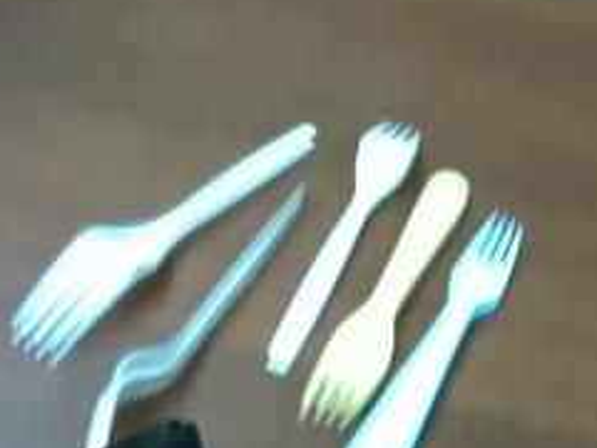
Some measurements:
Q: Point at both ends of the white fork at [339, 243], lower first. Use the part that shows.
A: [270, 372] and [404, 123]
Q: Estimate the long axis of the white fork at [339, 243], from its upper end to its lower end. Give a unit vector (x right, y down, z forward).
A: x=-0.39, y=0.68, z=-0.62
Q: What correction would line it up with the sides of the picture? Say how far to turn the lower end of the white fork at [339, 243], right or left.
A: Turn it 28° right
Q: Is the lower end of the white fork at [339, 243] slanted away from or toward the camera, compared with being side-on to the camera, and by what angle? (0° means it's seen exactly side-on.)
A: 39° toward the camera
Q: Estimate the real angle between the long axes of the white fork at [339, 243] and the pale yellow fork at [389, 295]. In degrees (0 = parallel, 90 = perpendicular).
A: 5°
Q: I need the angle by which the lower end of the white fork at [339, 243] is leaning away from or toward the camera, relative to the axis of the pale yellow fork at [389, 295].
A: 2° away from the camera
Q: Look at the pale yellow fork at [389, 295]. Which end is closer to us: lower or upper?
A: The lower end
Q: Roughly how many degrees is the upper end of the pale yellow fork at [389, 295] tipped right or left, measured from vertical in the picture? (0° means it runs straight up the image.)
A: 29° right
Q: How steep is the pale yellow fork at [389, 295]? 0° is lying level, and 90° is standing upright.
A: 0°
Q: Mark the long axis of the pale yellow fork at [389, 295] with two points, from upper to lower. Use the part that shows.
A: [458, 173] and [316, 426]
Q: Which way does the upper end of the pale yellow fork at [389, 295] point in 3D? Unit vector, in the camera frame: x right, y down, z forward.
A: x=0.45, y=-0.62, z=0.64
